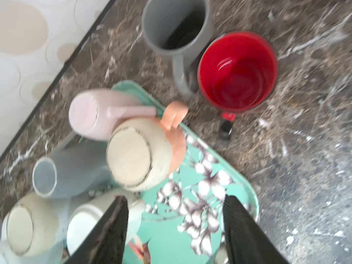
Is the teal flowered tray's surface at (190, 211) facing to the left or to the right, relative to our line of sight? to the left
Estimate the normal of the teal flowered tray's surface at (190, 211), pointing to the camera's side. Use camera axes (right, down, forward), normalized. (-0.34, 0.04, -0.94)
